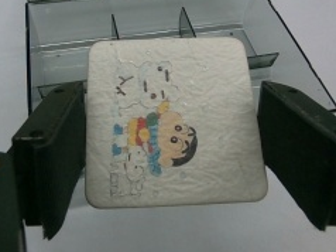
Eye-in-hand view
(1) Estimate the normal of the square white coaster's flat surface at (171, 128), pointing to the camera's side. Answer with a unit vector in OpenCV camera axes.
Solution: x=0.08, y=-0.21, z=-0.97
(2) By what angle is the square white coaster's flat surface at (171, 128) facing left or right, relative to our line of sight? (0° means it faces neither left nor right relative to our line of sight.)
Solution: 5 degrees right
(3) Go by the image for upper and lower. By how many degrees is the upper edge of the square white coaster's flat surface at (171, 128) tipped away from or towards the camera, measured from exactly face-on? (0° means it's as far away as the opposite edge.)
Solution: 12 degrees away from the camera
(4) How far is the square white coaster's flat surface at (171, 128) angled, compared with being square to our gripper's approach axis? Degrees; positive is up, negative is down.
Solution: 38
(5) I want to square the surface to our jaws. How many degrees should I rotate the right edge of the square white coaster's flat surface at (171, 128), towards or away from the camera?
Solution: turn it 1 degree towards the camera
